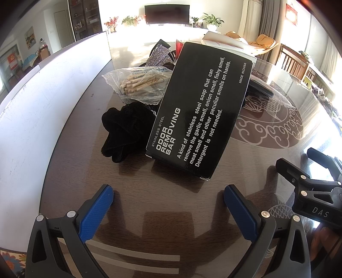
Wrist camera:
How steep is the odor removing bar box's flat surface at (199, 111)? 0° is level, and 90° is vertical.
46 deg
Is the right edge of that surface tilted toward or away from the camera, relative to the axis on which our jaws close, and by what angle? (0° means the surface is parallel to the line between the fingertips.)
toward by 19 deg
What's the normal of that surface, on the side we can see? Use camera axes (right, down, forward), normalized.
(-0.29, 0.10, -0.95)
